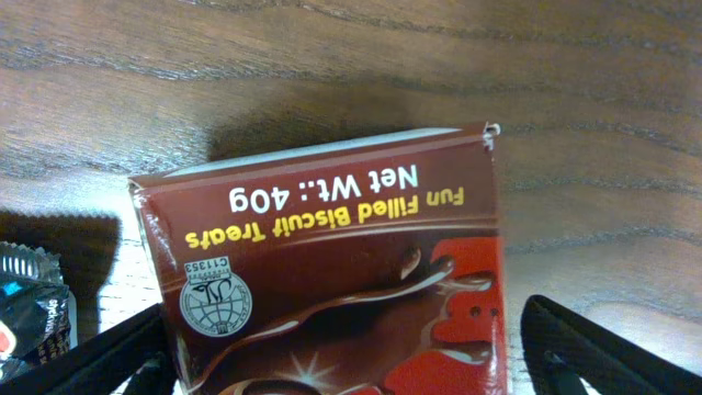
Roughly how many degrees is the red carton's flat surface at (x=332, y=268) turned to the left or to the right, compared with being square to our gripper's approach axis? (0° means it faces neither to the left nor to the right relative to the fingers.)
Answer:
right by 5°
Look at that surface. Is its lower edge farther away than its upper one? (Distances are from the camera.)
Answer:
yep
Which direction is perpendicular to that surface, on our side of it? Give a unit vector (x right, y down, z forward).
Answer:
[0.08, 0.18, -0.98]
